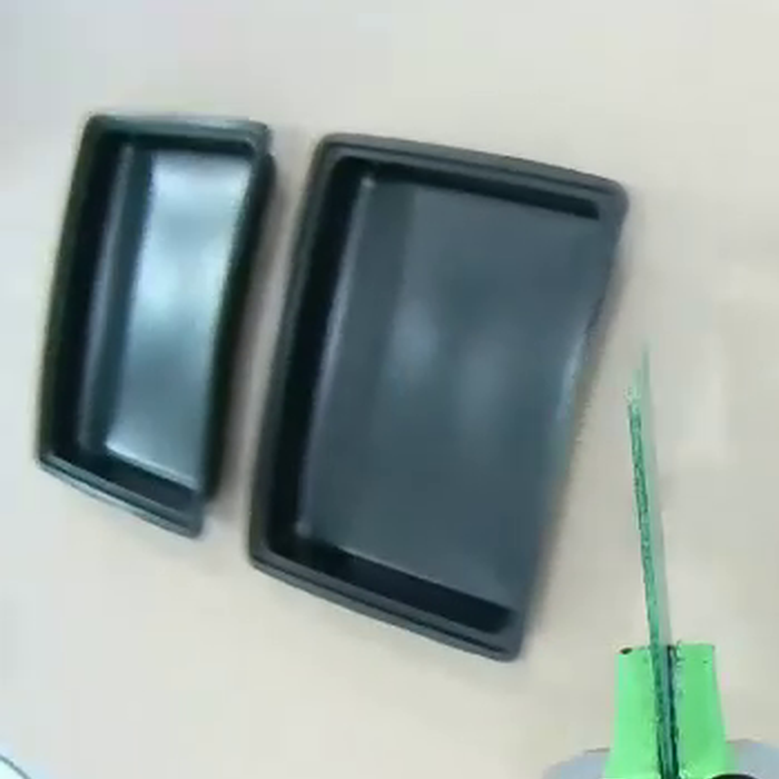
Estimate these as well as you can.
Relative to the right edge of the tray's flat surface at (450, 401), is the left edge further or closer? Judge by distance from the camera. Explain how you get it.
Normal (right, down, forward): x=-0.48, y=0.04, z=-0.88
Result: Further
